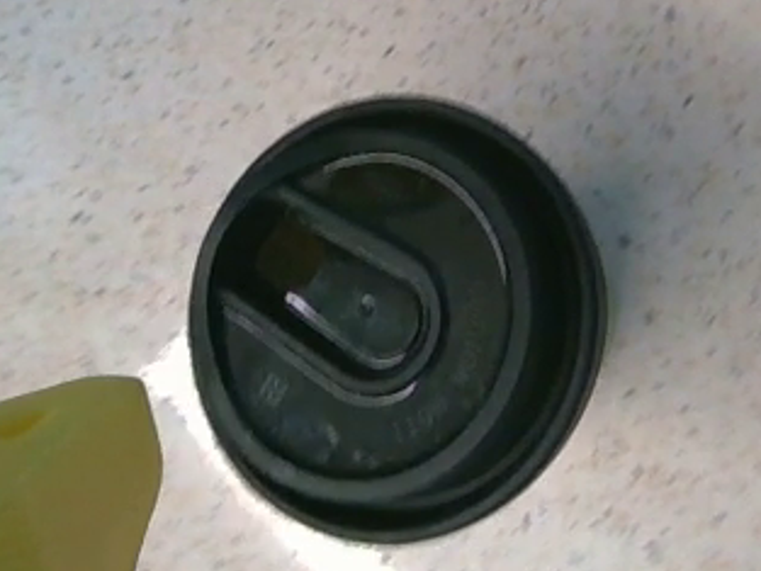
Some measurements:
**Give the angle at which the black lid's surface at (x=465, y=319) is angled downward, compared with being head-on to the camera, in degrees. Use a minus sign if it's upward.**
-2

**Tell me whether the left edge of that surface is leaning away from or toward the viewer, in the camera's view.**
Away.

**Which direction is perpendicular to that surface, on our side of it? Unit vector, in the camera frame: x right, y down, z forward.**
(-0.39, -0.07, -0.92)

